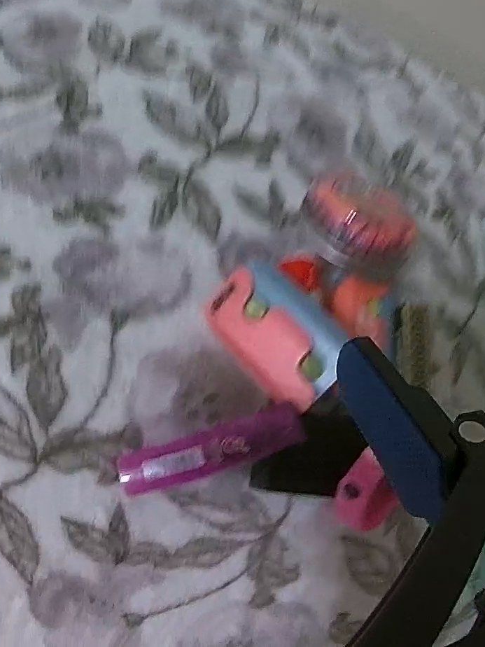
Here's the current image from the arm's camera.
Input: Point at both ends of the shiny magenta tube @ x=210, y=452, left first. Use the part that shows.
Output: x=118, y=480 and x=299, y=416
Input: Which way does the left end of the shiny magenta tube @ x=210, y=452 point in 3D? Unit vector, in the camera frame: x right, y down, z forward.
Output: [-0.92, 0.39, -0.01]
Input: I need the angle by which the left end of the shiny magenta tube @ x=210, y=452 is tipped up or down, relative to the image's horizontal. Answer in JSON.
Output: {"direction": "down", "degrees": 19}
